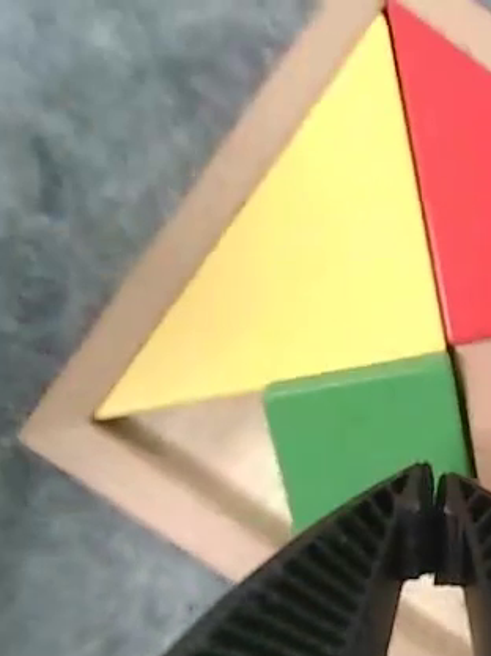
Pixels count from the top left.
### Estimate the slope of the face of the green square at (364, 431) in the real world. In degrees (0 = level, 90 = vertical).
5 degrees

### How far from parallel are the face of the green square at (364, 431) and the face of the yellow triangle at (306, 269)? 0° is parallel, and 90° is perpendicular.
6 degrees

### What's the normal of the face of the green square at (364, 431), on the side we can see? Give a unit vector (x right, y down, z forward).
[-0.23, 0.06, -0.97]

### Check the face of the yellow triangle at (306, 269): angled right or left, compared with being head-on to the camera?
Left

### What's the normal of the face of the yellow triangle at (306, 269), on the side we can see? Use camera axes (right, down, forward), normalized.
[-0.23, -0.04, -0.97]

